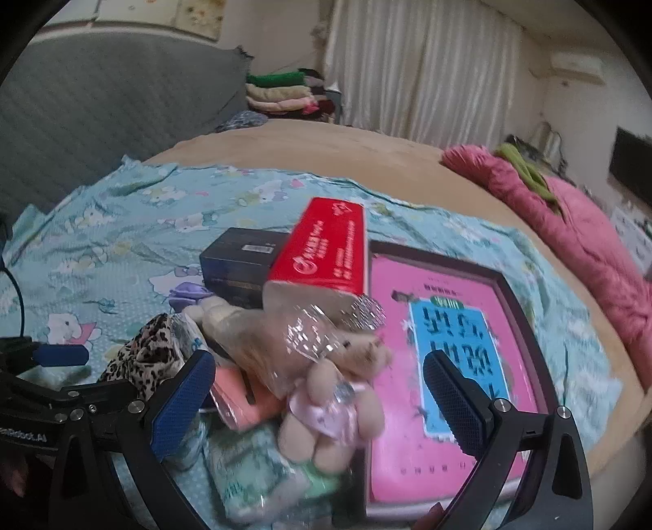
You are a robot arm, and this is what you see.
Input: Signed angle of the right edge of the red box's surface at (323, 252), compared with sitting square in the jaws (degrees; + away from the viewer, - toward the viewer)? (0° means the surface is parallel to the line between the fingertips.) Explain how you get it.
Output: Normal (right, down, forward): [0.11, -0.82, -0.57]
Line between the fingertips: [1.00, 0.00, 0.02]
Result: 6
